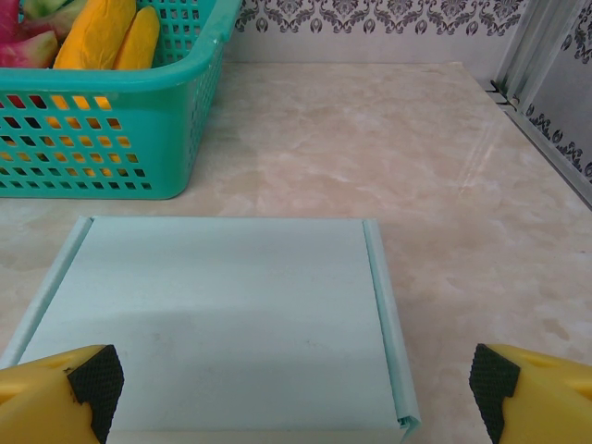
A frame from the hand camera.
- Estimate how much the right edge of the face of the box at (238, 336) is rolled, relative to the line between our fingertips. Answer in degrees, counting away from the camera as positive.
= 1
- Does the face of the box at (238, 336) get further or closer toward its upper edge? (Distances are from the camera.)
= further
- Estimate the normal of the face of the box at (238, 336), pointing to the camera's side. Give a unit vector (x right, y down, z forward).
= [0.01, -0.69, -0.72]
